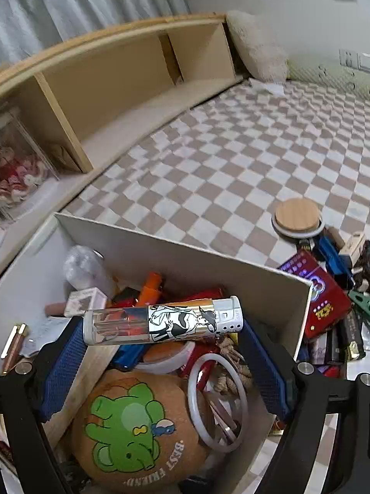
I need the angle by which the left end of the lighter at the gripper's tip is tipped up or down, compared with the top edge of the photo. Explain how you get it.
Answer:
Ends: left (81,329); right (242,313)
Result: Down by 6°.
